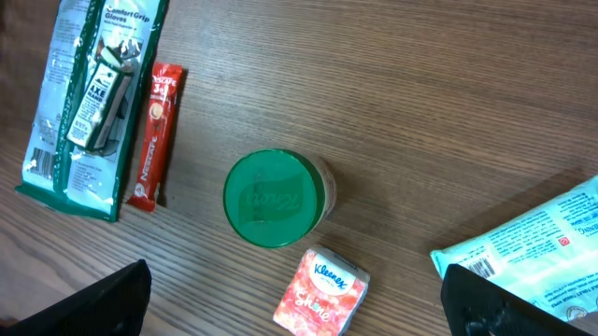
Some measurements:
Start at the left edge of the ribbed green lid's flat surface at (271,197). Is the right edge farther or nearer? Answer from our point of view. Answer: Nearer.
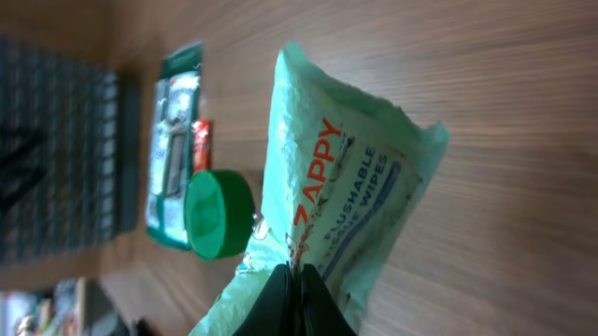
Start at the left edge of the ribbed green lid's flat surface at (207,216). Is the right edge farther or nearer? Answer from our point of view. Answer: Nearer.
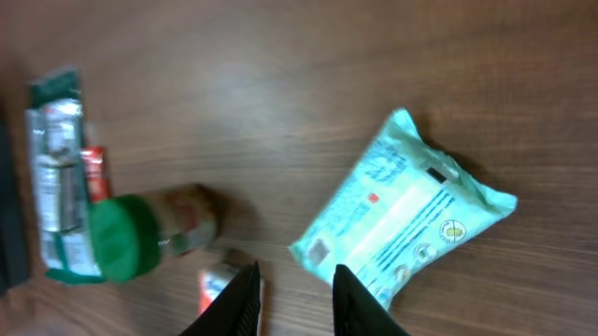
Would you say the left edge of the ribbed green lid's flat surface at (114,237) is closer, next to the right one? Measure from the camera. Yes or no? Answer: No.
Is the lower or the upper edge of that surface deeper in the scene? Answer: Lower.
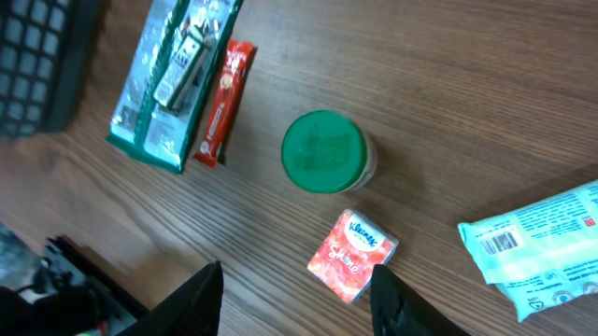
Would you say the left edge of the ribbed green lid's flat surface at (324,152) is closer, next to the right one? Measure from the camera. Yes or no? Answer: No.
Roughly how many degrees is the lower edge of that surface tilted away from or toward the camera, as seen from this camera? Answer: Toward by 5 deg.
